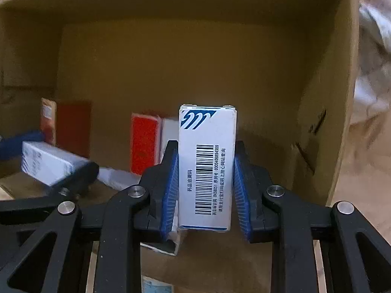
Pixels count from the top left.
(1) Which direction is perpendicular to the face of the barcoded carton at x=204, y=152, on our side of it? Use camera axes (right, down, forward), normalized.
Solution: x=-0.13, y=0.03, z=-0.99
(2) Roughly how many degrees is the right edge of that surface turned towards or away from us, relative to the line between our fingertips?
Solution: 6 degrees towards us
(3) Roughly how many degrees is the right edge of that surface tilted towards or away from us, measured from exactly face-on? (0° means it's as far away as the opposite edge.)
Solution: 6 degrees towards us
